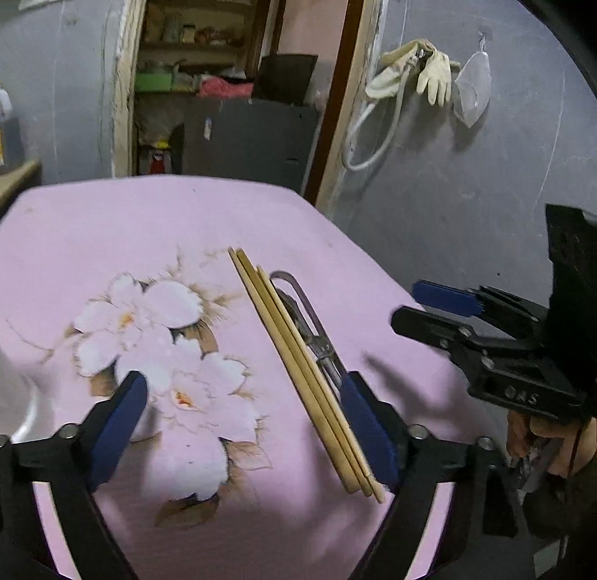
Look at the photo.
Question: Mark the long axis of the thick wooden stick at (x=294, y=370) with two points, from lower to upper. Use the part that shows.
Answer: (x=355, y=492) and (x=229, y=248)

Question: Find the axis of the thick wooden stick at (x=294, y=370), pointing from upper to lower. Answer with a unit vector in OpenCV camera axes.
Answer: (0.45, 0.65, -0.60)

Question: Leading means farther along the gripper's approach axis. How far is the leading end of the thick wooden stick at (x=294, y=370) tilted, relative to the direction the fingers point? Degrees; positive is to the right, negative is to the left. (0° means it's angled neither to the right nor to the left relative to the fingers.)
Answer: -21

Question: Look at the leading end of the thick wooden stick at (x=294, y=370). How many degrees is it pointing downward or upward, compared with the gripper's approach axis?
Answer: Upward by 30°.

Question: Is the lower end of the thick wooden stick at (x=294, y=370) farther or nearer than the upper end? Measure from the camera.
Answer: Nearer.

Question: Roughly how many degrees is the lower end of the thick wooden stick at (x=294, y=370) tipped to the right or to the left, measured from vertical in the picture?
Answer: To the right by 27°.

